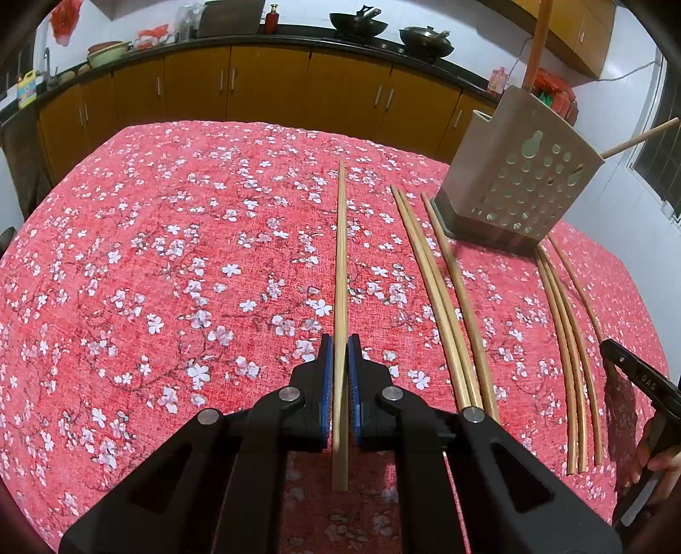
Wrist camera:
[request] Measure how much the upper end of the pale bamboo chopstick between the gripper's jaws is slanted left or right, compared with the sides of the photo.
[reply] 0 degrees
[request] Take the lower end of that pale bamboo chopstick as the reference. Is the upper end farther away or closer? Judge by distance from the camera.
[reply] Farther away
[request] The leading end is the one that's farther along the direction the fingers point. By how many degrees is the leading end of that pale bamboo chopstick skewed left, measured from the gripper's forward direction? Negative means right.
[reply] -1
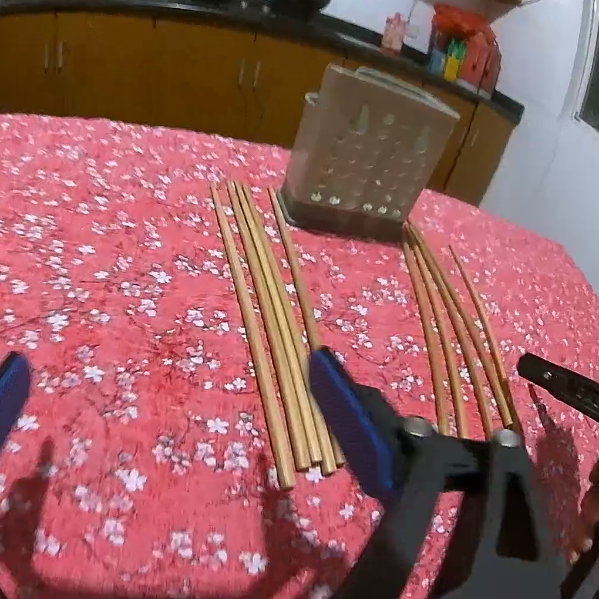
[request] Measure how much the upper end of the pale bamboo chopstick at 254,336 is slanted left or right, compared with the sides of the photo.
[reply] 14 degrees left
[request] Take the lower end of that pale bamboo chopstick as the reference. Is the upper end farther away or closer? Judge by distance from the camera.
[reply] Farther away
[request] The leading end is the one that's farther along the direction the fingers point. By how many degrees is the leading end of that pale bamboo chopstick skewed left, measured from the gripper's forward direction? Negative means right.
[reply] 3
